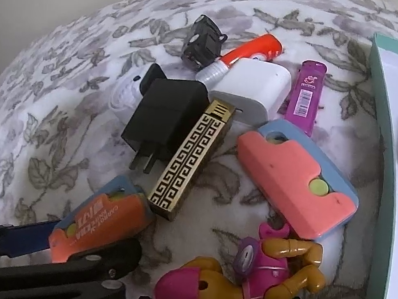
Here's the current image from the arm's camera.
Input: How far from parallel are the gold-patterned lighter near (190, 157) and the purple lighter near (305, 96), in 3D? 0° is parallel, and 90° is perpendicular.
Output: 7°
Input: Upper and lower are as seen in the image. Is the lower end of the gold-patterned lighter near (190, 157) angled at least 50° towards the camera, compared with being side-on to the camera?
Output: no
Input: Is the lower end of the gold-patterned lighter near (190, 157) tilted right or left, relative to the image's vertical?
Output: left
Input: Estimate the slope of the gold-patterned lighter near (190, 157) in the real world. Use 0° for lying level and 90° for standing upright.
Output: 2°
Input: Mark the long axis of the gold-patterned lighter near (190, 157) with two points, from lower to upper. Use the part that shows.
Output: (156, 214) and (227, 103)
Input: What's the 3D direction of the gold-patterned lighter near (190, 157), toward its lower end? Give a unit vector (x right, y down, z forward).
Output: [-0.48, 0.76, -0.44]
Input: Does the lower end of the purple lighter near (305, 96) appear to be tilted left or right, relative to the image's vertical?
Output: left
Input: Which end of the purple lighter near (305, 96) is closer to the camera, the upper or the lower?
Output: lower
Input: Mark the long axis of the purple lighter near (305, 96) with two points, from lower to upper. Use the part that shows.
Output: (296, 132) and (313, 60)
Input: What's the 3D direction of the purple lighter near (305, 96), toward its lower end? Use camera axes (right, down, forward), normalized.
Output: [-0.37, 0.81, -0.46]
